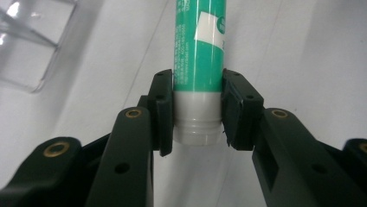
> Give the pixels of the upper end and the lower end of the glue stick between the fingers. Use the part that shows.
column 201, row 0 and column 196, row 145
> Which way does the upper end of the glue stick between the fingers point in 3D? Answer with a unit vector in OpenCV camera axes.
x=0.02, y=-0.99, z=-0.13
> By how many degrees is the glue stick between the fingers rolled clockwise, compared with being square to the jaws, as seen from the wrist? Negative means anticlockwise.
1
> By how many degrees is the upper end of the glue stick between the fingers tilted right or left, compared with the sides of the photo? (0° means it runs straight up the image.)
2° right
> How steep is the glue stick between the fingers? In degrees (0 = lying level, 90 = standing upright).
16°
